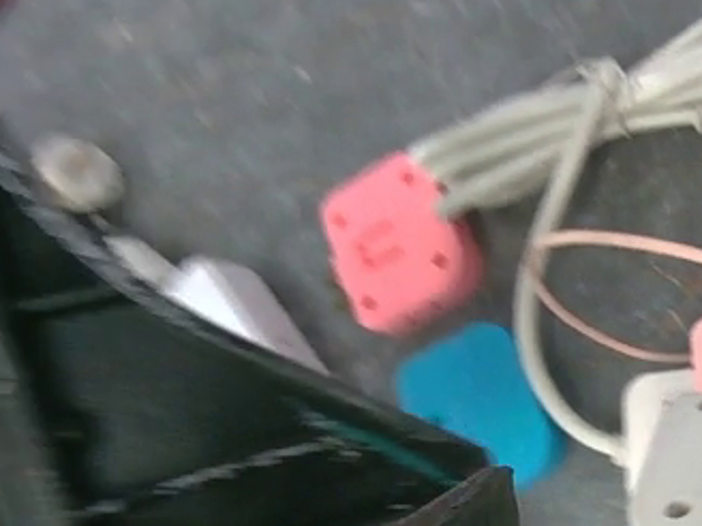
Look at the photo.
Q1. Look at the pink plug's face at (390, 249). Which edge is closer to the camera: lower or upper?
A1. The lower edge.

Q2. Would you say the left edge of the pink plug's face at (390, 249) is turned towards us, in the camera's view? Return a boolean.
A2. False

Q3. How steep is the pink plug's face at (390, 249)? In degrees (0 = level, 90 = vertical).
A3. 1°.

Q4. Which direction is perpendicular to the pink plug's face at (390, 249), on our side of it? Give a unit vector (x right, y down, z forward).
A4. [-0.64, -0.21, -0.74]

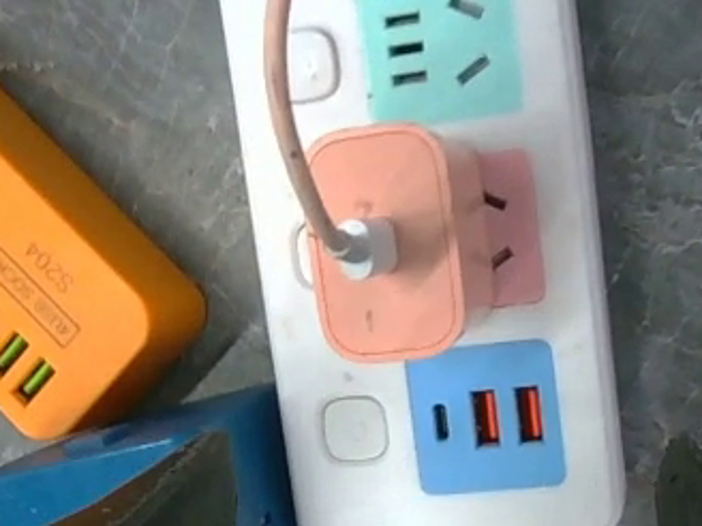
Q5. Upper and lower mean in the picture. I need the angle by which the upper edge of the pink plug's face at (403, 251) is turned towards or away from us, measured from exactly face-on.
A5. 2° towards us.

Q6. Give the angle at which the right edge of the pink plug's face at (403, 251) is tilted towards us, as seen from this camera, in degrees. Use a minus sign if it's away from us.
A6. 13

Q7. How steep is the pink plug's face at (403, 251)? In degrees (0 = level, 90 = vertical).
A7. 1°.

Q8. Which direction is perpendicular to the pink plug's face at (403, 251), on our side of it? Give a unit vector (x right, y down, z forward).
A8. [-0.28, 0.04, -0.96]

